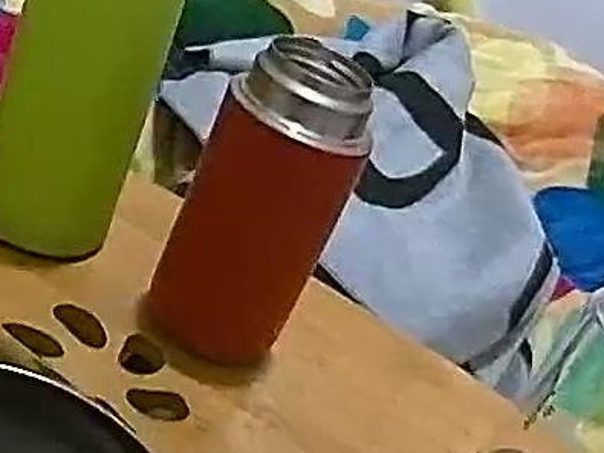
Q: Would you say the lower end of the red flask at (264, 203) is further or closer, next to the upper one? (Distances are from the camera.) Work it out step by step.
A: Ends: lower (189, 358); upper (333, 45)
Axis, upper to lower (right, down, forward): x=-0.42, y=0.82, z=0.40
Result: further
